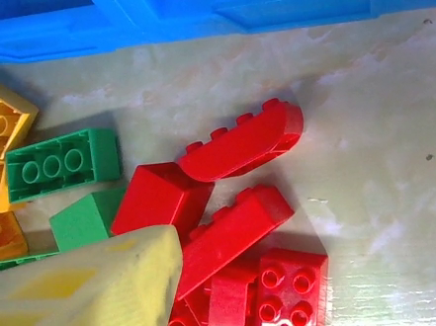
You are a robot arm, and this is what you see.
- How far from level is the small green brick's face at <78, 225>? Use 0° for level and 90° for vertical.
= 1 deg
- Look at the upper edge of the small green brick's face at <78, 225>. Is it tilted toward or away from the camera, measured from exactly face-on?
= toward
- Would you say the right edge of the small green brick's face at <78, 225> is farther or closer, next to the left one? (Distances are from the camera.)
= closer
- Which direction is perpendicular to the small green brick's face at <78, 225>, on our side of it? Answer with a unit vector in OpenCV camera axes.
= (-0.46, 0.07, -0.88)
